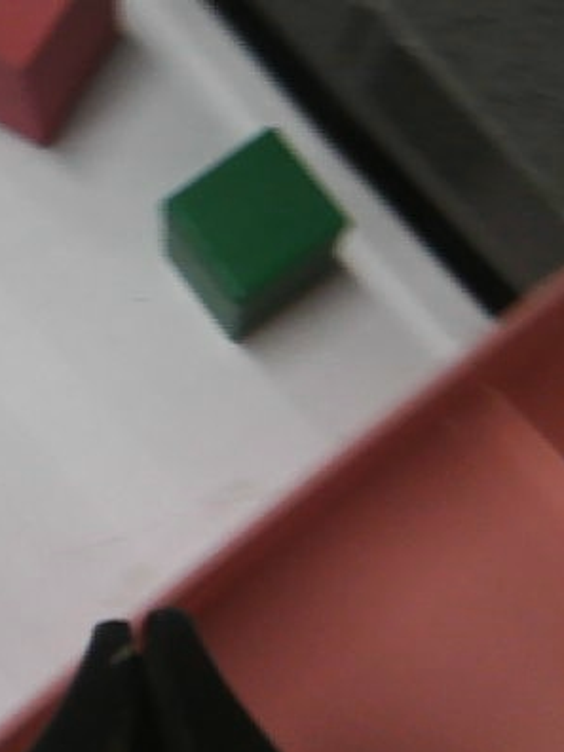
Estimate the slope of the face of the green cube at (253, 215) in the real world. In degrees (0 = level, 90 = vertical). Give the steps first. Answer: Normal (right, down, forward): x=0.09, y=-0.15, z=-0.98
Up: x=0.08, y=-0.20, z=-0.98
Result: 3 deg
